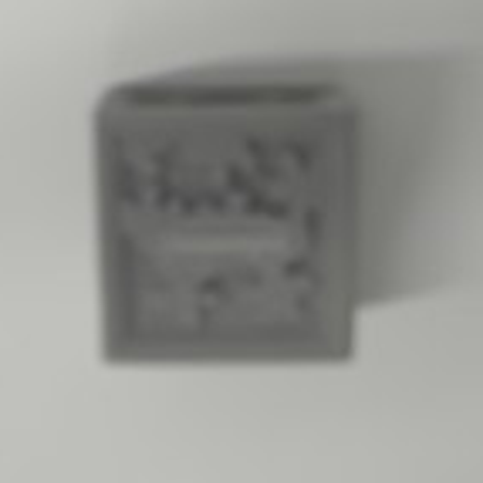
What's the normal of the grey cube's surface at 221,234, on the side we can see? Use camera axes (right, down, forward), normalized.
x=0.02, y=0.15, z=-0.99
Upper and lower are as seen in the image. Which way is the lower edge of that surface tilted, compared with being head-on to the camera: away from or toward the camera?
away from the camera
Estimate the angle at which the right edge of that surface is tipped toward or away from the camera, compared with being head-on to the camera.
0 degrees
